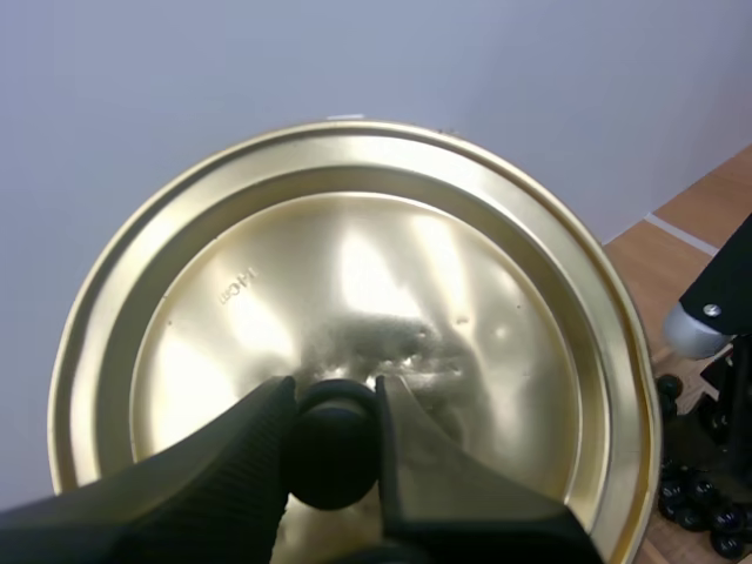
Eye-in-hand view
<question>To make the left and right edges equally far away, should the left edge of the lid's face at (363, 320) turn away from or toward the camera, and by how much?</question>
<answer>Turn it toward the camera by 6 deg</answer>
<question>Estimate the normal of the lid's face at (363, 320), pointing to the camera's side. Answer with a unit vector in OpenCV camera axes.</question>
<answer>x=-0.07, y=-0.01, z=-1.00</answer>
